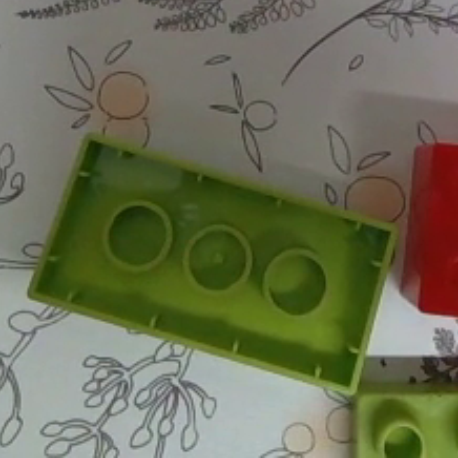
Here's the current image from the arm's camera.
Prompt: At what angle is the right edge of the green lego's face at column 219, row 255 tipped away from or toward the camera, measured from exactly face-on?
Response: 2° toward.

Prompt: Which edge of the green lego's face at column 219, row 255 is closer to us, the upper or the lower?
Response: Upper.

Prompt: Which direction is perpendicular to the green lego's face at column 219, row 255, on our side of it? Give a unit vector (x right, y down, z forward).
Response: (-0.03, 0.12, -0.99)

